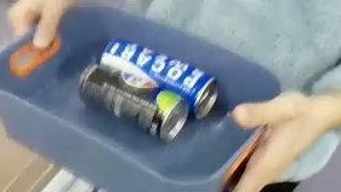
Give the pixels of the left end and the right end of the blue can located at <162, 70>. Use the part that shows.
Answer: <106, 46> and <217, 97>
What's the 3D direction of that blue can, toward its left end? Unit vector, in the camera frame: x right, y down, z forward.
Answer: [-0.84, -0.42, 0.34]
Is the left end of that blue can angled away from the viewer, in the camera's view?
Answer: Yes.
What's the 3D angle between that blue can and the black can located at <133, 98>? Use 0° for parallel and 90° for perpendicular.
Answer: 2 degrees.
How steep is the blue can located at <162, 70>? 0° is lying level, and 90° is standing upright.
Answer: 1 degree.
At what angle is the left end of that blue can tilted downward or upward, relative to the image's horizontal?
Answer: 25 degrees up.
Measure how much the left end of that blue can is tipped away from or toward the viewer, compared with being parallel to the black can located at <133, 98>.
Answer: 0 degrees.
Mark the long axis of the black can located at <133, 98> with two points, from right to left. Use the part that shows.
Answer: <185, 123> and <81, 76>
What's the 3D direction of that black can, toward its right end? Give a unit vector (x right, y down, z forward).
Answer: [0.85, 0.39, -0.35]
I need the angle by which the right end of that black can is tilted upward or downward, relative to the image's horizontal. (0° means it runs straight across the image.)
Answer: 24 degrees down.
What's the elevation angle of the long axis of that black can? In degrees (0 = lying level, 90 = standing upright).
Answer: 1 degree.
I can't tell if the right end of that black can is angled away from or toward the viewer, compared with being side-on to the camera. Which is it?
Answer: Toward.
